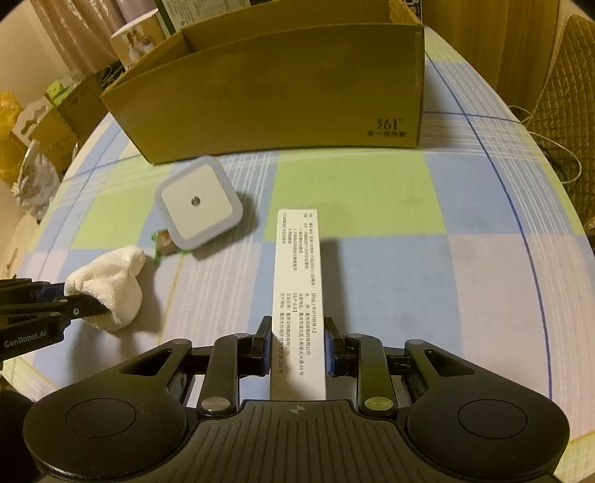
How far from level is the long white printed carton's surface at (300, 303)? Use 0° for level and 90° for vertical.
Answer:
11°
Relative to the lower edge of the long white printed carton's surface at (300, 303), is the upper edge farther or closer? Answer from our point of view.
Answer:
farther
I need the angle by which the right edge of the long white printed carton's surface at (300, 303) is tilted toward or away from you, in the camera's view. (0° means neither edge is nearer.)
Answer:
0°
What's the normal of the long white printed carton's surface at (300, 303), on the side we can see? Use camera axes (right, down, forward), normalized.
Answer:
(-0.01, -0.57, -0.82)
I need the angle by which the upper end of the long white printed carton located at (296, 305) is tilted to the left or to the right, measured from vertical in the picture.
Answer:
0°
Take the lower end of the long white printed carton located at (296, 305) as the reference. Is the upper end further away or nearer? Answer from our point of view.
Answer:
further away
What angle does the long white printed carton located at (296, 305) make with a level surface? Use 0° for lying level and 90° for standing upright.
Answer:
2°
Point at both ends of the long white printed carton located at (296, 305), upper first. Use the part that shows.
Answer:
(296, 209) and (296, 400)
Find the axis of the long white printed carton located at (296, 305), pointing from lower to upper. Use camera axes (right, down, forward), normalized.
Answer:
(-0.01, -0.82, 0.57)
